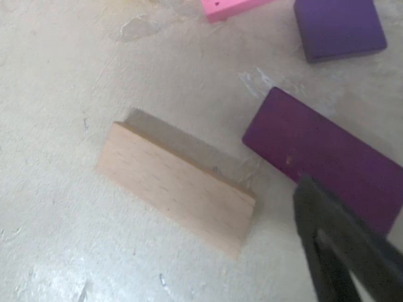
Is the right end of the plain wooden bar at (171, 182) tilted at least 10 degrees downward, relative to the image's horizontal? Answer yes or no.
yes

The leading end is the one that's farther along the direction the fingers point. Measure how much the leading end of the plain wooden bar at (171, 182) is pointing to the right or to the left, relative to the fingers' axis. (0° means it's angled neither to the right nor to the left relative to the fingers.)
60 degrees left

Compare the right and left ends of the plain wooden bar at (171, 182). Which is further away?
left

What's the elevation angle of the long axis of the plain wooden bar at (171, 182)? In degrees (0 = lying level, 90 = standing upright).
1 degree

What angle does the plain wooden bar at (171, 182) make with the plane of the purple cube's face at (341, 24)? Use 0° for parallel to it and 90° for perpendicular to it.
1 degree

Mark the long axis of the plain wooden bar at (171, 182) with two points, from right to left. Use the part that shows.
(247, 230) and (104, 141)

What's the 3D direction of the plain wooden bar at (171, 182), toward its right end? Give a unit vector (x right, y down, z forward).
[0.90, 0.42, -0.10]

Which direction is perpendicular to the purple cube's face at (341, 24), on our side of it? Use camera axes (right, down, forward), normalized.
[-0.16, 0.07, -0.99]

